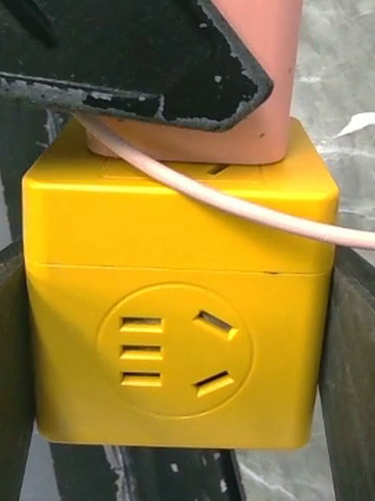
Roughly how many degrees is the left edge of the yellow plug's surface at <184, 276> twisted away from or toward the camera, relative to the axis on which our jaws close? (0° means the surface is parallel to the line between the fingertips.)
away by 1 degree

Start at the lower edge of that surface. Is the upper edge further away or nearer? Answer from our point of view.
nearer

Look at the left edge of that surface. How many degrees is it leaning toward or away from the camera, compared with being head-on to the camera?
away by 4 degrees

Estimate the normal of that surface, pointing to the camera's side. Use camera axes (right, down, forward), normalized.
(-0.05, 0.43, -0.90)

